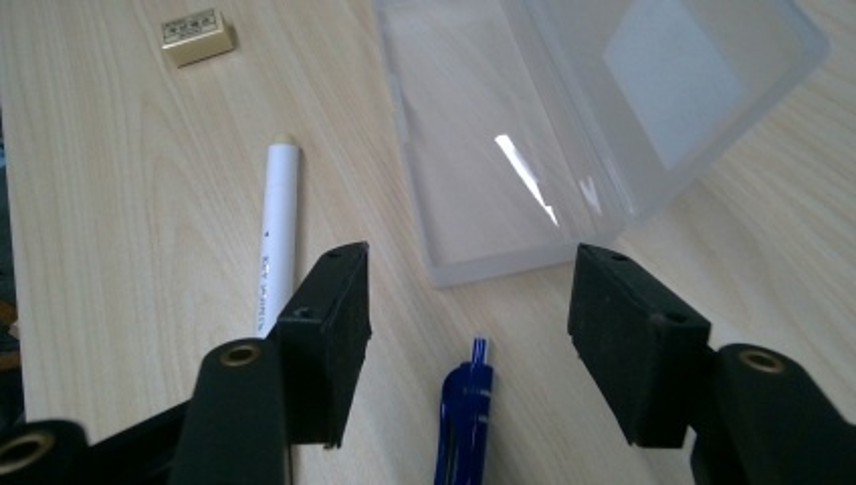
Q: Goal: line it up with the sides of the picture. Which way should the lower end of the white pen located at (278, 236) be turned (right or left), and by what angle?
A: Turn it 4 deg right.
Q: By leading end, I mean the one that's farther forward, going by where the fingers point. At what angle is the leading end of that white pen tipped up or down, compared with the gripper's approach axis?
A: 45 deg up.
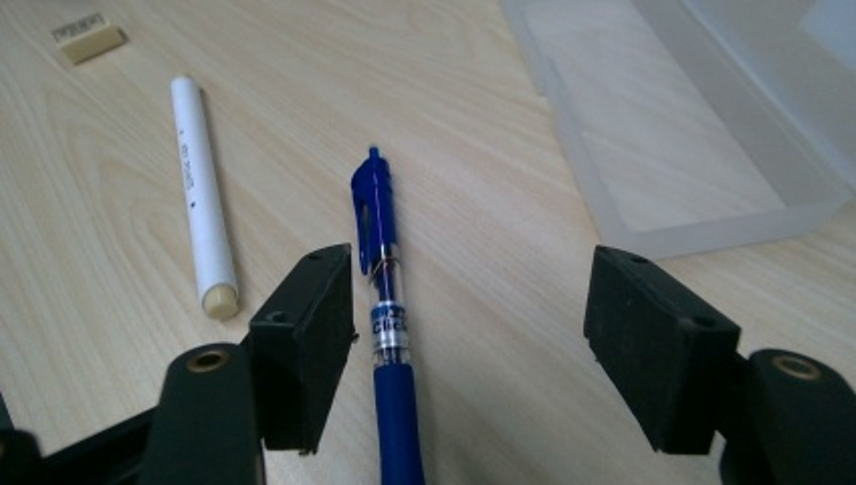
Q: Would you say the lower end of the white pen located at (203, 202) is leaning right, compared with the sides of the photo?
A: Yes.
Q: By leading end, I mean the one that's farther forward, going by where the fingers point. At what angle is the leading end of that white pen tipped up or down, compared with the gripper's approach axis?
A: 36 deg up.
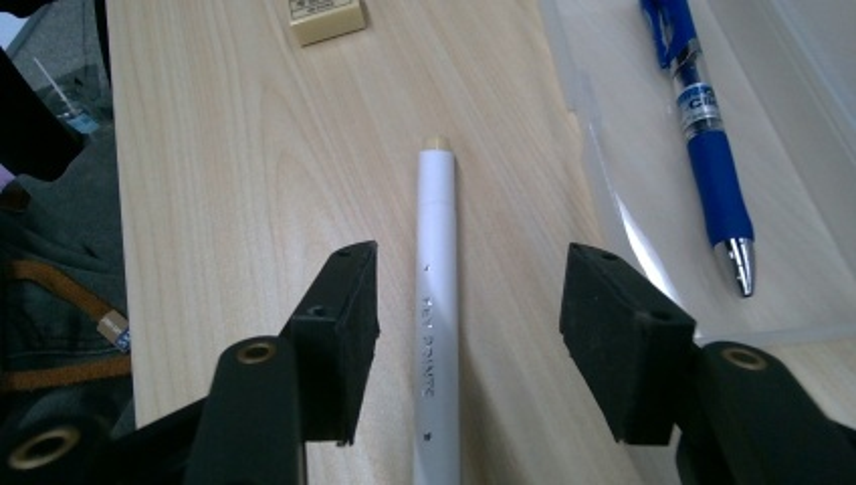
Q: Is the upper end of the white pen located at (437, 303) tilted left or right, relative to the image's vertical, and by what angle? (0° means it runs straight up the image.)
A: 0 deg.
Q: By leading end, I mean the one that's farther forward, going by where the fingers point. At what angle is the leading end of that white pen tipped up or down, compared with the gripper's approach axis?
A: 46 deg up.
